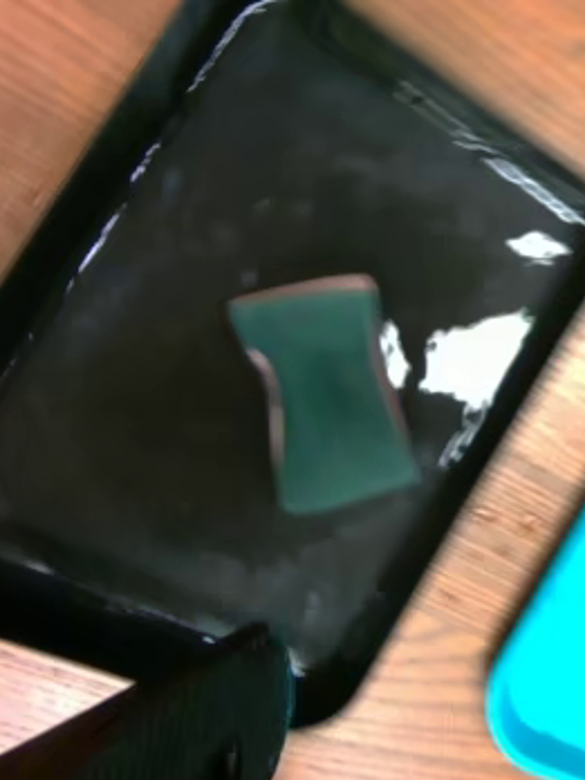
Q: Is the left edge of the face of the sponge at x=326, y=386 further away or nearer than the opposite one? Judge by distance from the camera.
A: further away
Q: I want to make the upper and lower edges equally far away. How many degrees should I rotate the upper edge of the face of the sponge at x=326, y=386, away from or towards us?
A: turn it away from us by 4 degrees
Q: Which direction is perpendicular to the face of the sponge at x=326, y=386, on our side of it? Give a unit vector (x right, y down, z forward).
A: x=-0.18, y=0.08, z=-0.98
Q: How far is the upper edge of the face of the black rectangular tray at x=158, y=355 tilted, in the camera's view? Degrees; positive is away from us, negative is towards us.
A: -5
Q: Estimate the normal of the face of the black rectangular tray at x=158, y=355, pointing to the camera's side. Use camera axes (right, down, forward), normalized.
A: x=-0.06, y=0.12, z=-0.99
